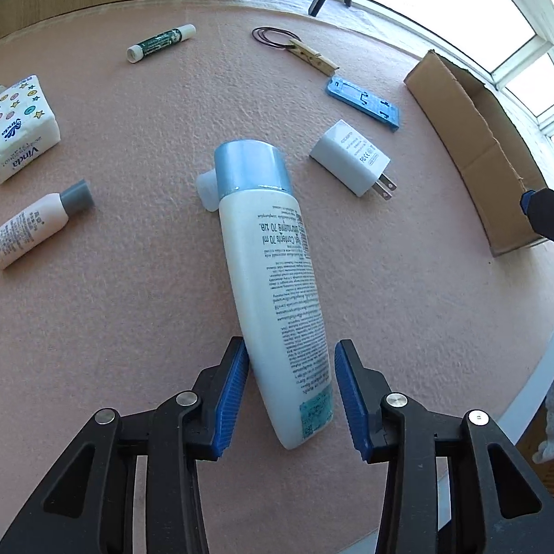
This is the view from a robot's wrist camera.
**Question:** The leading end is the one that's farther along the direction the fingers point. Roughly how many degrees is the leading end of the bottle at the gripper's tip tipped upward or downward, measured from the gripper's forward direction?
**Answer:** up by 71 deg

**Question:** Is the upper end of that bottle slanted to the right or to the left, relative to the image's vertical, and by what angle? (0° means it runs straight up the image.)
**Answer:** left by 12 deg

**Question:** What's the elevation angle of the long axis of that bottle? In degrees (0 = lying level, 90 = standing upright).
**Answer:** 9 deg

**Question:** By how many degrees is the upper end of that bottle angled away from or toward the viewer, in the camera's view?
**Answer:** 0 deg

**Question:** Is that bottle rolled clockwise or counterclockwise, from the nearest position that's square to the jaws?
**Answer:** CCW

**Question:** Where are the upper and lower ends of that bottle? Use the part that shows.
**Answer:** (x=244, y=138) and (x=310, y=444)

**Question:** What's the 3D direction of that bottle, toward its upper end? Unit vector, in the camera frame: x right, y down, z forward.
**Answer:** (-0.21, -0.98, 0.05)

